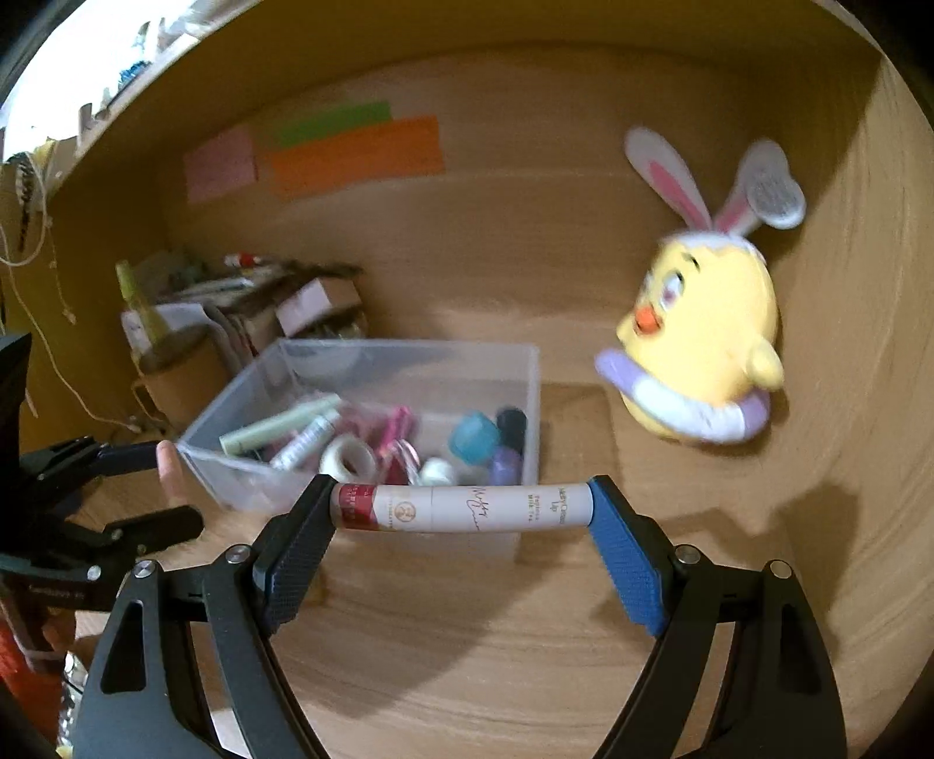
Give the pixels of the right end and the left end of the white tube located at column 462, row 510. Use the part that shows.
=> column 593, row 503 and column 330, row 506
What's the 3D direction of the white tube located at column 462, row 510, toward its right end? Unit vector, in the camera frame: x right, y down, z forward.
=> (1.00, 0.01, 0.06)
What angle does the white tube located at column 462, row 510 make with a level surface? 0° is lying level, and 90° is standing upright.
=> 7 degrees
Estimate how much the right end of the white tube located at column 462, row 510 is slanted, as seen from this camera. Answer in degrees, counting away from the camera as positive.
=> 3
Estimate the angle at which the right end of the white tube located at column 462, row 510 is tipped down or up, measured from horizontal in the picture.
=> up by 1 degree
